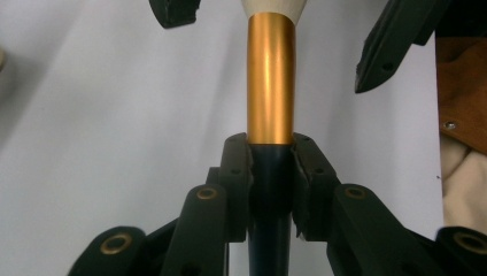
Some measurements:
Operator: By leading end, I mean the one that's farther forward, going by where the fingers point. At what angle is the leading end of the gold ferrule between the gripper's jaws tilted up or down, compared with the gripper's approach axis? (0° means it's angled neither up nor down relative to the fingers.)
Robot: 73° up.
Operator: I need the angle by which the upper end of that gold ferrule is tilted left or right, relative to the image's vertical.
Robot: 1° right.
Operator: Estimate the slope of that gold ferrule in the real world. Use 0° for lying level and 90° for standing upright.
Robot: 21°.
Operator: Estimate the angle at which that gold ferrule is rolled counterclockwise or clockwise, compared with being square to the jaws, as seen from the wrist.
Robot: 1° clockwise.
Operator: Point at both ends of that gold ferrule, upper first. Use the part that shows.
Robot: (271, 12) and (270, 144)
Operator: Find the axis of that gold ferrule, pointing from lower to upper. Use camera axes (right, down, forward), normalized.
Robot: x=0.01, y=-1.00, z=0.00
